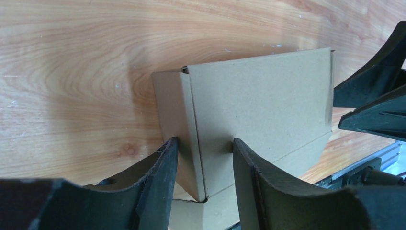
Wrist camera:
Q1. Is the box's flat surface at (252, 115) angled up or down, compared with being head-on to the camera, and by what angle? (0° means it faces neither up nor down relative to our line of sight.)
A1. 11 degrees down

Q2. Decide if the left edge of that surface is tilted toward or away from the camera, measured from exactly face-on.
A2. toward

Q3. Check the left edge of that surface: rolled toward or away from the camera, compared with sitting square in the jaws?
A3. toward

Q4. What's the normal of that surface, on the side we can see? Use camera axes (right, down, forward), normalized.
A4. (0.56, 0.12, -0.82)

